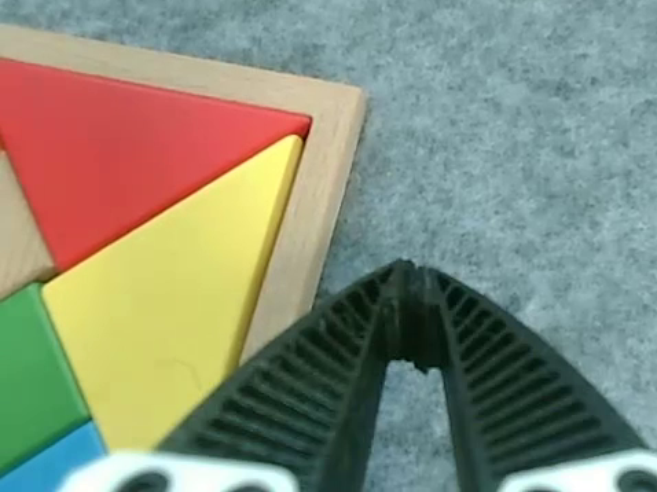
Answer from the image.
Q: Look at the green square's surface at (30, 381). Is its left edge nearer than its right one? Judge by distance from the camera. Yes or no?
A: no
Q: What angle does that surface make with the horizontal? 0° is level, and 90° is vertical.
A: 2 deg
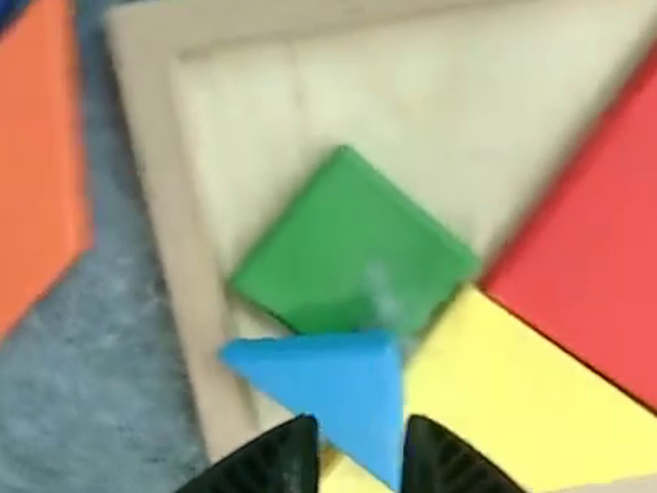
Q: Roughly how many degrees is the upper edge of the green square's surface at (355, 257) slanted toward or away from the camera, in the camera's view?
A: 10 deg toward
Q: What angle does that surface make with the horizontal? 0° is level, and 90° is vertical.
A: 2 deg
